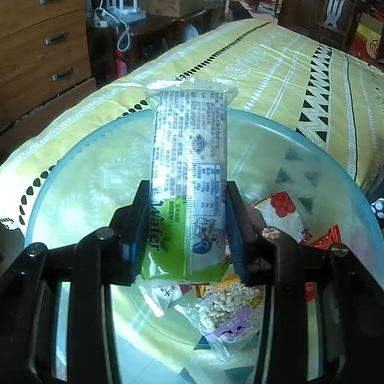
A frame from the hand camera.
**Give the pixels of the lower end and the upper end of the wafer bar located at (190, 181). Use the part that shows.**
(183, 282) and (195, 79)

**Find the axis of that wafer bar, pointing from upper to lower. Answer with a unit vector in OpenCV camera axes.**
(-0.05, 1.00, -0.05)

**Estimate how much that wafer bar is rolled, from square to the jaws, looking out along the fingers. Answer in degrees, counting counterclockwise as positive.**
-4

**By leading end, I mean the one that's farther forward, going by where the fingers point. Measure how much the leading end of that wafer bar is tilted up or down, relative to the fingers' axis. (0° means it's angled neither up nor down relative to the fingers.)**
up by 58°

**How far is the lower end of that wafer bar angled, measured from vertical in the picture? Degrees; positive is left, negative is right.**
3

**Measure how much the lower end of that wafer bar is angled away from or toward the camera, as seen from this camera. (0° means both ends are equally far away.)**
toward the camera by 6°

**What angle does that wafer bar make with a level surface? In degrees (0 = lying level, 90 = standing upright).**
29°

